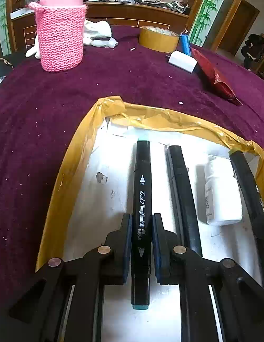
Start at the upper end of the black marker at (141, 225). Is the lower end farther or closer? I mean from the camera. Closer.
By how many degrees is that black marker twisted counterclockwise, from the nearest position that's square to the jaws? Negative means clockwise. -1
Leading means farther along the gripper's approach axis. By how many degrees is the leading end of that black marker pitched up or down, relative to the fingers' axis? 50 deg up.
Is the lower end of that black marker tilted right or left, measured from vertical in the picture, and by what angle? 1 deg left.
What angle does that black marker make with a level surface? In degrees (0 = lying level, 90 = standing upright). 0 deg.
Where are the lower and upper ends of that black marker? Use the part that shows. (140, 309) and (142, 140)
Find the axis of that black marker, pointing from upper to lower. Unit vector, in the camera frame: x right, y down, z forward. (-0.03, 0.89, -0.46)
